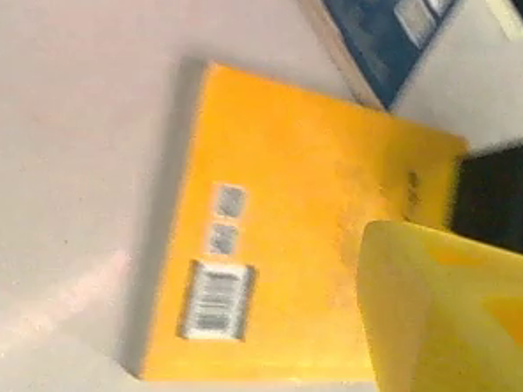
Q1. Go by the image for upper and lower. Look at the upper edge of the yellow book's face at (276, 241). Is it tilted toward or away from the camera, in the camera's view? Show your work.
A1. Normal (right, down, forward): (0.66, 0.19, -0.73)
Result: toward the camera

